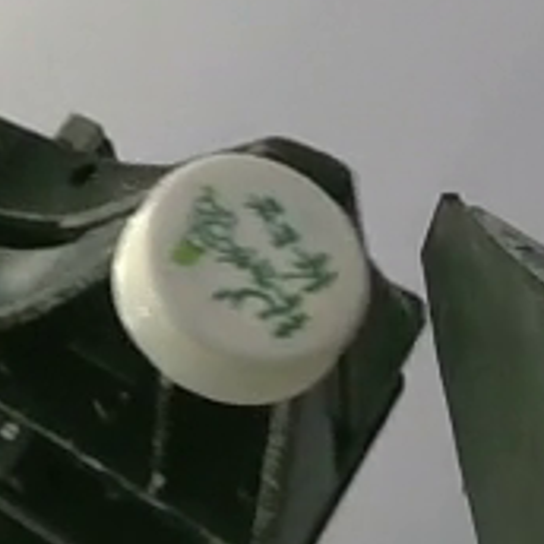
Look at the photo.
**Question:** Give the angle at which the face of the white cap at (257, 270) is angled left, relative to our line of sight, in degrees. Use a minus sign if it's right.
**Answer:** -10

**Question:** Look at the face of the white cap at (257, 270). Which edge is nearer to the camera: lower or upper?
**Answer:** The lower edge.

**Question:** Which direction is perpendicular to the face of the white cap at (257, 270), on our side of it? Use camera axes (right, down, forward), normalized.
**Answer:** [0.17, -0.37, -0.91]

